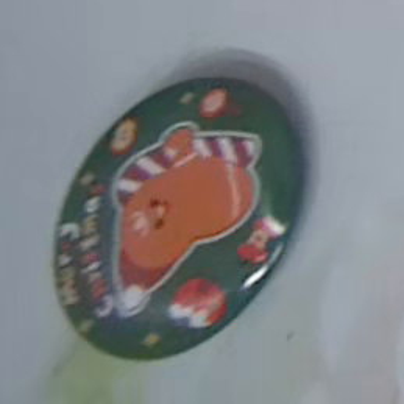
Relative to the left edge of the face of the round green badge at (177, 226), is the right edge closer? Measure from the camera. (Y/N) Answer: Y
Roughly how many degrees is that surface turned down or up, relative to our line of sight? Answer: 13 deg down
